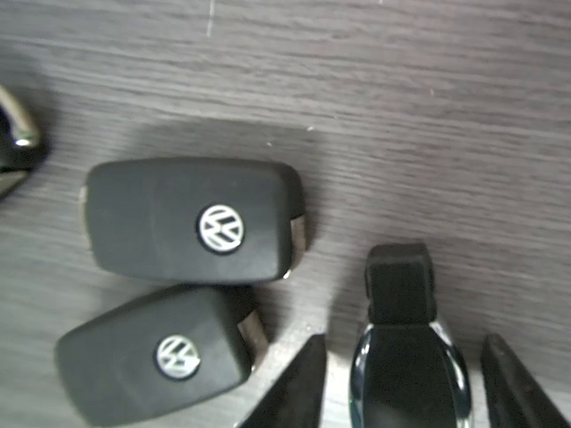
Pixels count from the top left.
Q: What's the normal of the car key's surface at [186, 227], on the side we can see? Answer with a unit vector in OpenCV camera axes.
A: (-0.46, 0.20, -0.86)
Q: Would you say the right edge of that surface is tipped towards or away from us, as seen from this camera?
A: Towards
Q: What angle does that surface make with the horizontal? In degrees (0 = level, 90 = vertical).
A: 0 degrees
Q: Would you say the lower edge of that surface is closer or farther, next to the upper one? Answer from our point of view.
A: Farther
